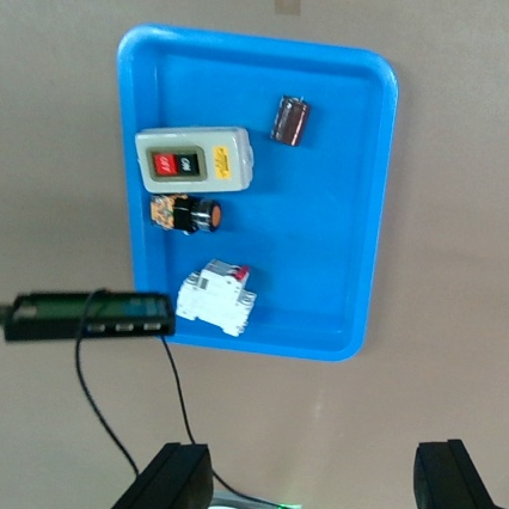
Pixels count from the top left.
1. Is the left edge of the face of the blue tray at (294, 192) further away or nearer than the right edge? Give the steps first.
Normal (right, down, forward): [-0.22, 0.34, -0.91]
Result: Further away
